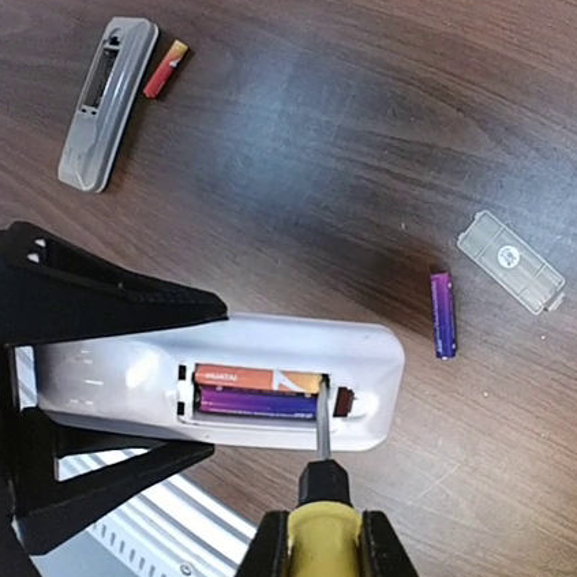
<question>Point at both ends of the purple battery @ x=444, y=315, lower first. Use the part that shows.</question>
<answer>x=447, y=358 and x=440, y=272</answer>
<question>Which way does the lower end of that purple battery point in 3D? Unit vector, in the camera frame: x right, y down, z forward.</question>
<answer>(0.11, 0.99, 0.03)</answer>
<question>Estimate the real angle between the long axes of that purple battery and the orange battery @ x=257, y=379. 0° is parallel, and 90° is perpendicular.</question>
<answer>77 degrees.</answer>
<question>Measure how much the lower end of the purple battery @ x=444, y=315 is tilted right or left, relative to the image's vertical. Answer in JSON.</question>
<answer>{"direction": "right", "degrees": 5}</answer>
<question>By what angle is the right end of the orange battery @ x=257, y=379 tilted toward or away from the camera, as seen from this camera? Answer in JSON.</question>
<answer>{"direction": "away", "degrees": 7}</answer>
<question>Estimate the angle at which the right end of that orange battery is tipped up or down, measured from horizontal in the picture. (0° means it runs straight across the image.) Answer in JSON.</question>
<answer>{"direction": "down", "degrees": 5}</answer>
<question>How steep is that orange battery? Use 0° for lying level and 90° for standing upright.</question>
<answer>33 degrees.</answer>
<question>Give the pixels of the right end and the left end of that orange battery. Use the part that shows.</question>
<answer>x=320, y=384 and x=195, y=373</answer>
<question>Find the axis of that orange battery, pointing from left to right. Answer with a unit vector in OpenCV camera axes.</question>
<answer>(0.98, 0.11, 0.16)</answer>
